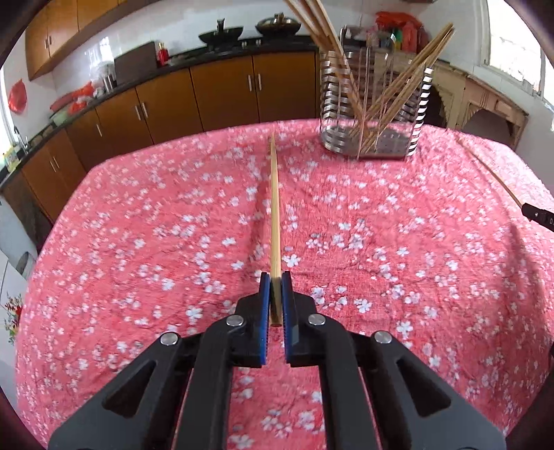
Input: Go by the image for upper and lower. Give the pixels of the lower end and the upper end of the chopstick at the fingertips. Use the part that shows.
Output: (277, 326) and (273, 133)
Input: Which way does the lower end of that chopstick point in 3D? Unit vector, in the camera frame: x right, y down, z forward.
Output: [0.02, 0.72, -0.69]
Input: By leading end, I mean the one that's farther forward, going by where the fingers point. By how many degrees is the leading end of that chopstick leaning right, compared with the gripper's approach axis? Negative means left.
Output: -1
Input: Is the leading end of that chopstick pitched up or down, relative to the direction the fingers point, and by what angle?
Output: 31° up
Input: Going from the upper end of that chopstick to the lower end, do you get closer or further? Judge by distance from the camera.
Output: closer
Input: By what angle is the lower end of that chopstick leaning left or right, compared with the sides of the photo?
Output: 1° right
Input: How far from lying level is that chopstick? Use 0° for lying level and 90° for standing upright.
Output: 2°
